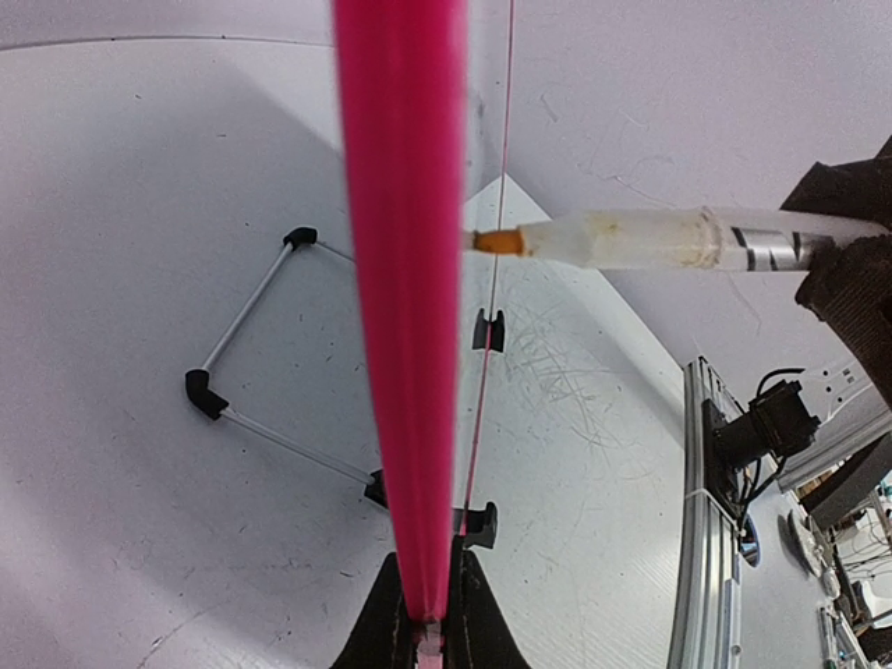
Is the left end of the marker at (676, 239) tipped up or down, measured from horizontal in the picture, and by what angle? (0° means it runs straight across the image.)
0 degrees
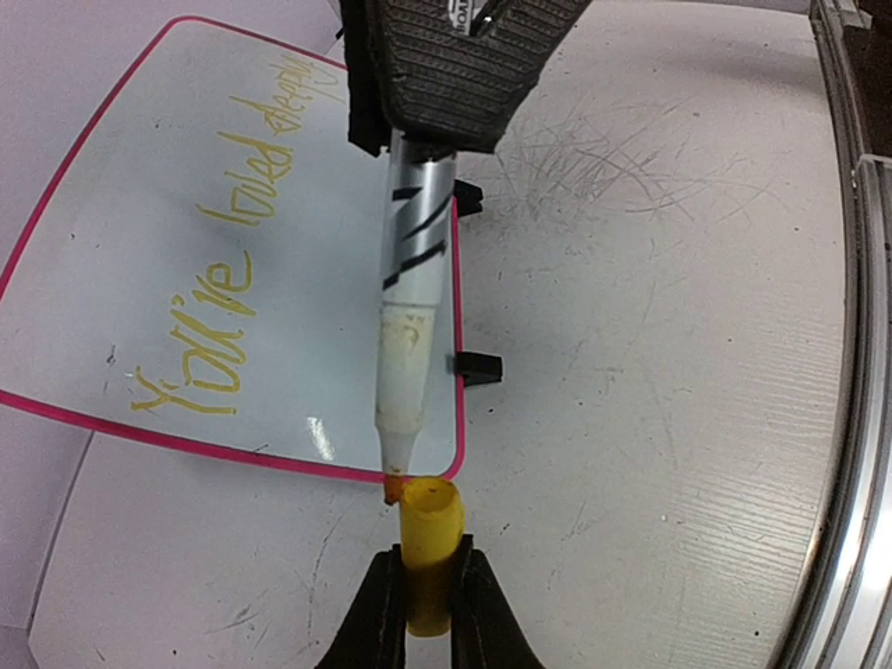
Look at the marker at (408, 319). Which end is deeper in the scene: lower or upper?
the lower end
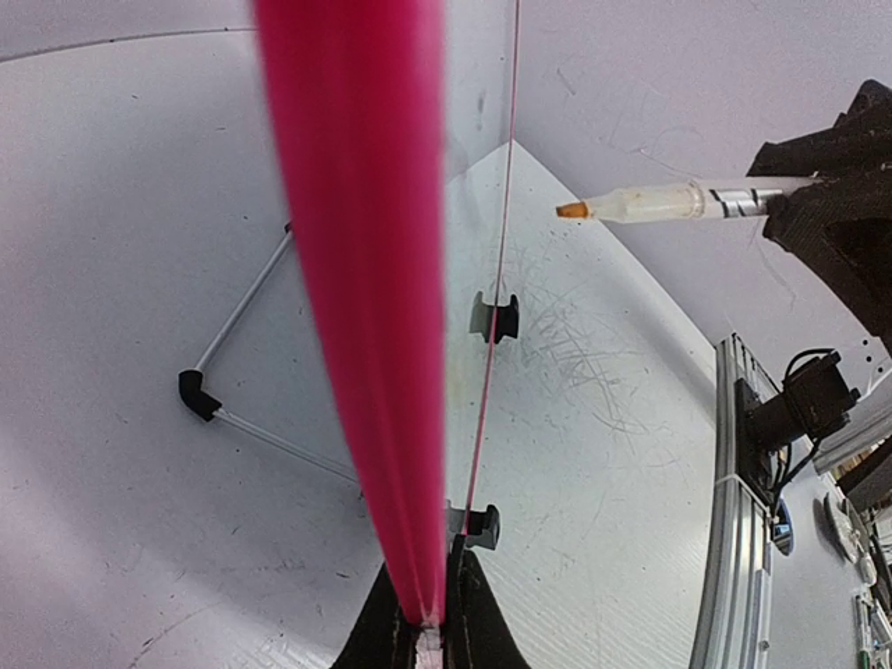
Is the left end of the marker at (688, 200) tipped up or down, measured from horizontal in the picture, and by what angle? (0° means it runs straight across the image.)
6 degrees down
